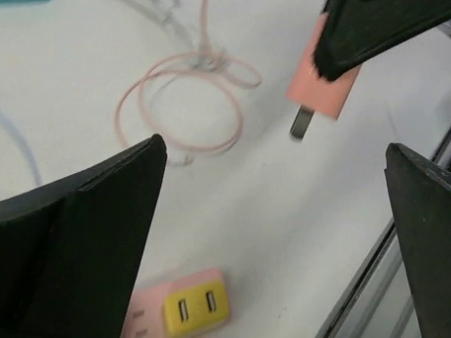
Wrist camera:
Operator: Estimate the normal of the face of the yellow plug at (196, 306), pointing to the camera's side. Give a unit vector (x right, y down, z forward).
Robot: x=0.14, y=-0.45, z=-0.88
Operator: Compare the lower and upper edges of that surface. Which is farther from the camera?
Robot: the upper edge
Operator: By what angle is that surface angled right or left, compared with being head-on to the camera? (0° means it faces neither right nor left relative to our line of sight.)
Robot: 5 degrees right
